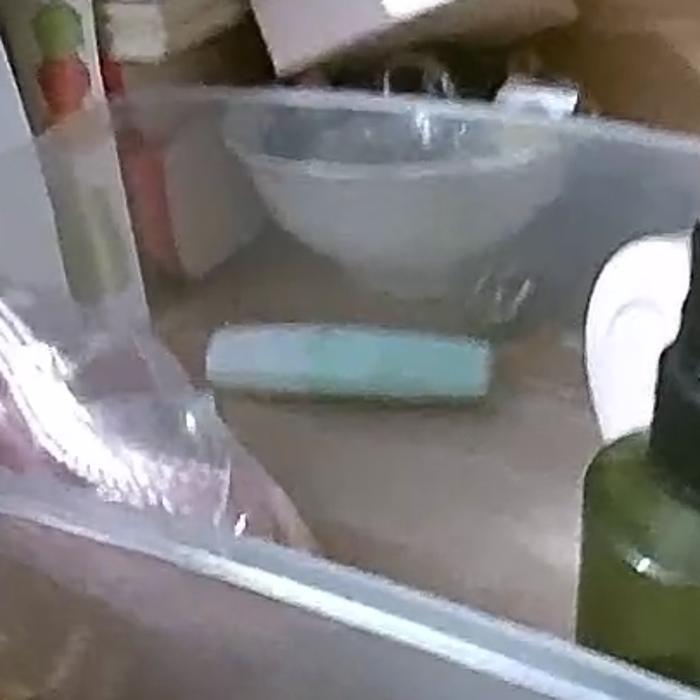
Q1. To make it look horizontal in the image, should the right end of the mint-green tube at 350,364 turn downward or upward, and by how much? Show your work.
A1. Ends: right 494,374; left 204,359
Result: Turn it 3° up

